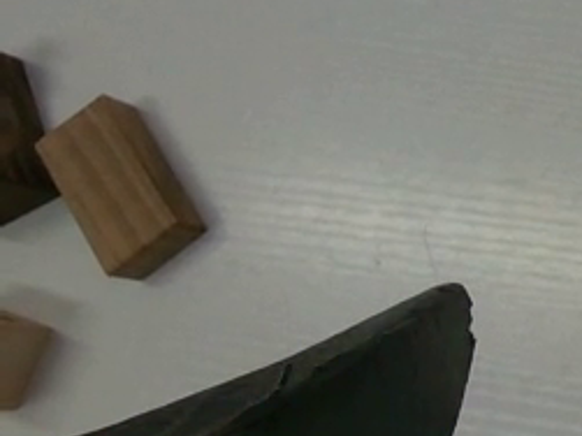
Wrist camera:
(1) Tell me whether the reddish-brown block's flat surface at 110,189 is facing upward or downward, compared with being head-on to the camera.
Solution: Up.
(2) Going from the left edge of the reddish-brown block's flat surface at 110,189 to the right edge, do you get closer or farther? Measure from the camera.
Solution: Closer.
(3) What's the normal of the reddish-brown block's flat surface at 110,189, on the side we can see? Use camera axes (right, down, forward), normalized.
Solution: (-0.53, -0.18, -0.83)
